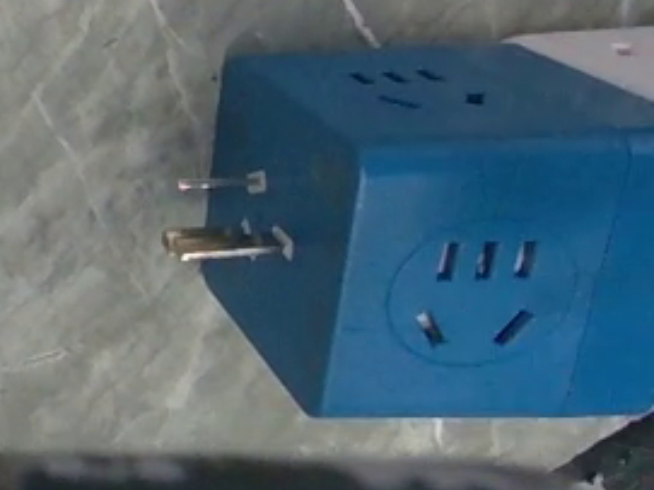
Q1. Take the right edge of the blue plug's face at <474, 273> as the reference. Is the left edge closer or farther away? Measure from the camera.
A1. Closer

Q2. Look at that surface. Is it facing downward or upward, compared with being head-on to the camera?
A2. Down

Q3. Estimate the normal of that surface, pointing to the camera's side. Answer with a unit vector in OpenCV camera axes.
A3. x=0.43, y=0.44, z=-0.79

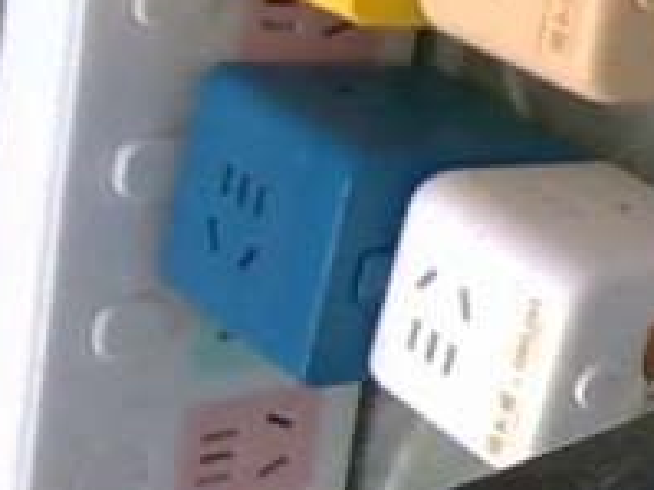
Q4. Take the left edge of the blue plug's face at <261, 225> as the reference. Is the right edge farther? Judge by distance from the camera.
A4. No

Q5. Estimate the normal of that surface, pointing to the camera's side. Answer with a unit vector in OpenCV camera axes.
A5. x=-0.84, y=0.08, z=-0.54

